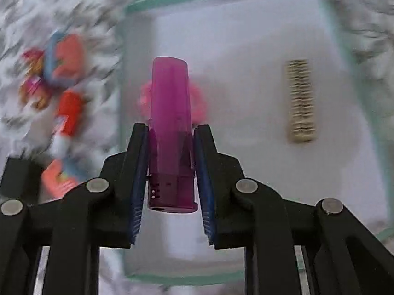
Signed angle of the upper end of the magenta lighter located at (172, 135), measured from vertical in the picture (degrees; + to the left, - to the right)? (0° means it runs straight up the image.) -1
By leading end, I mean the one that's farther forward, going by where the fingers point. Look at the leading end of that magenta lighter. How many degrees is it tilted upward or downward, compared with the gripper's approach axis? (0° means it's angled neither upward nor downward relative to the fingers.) 48° up.
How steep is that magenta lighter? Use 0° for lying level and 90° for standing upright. 6°.
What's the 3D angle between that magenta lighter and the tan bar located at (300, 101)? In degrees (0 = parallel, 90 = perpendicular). 8°.
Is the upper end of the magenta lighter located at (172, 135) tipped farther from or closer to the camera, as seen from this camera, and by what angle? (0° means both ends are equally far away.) 12° farther.
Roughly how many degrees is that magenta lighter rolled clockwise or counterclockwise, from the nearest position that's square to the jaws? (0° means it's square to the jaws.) 2° CW.
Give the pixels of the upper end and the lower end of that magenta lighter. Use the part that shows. (173, 56) and (170, 213)
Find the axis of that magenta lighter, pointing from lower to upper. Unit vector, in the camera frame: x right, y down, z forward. [-0.01, -0.99, 0.15]
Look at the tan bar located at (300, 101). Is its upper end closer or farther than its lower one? Farther.
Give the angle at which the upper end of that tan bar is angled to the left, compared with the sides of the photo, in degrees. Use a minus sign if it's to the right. 3
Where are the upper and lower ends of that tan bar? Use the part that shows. (297, 59) and (302, 143)
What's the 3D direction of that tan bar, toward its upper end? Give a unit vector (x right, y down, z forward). [0.11, -0.97, 0.22]
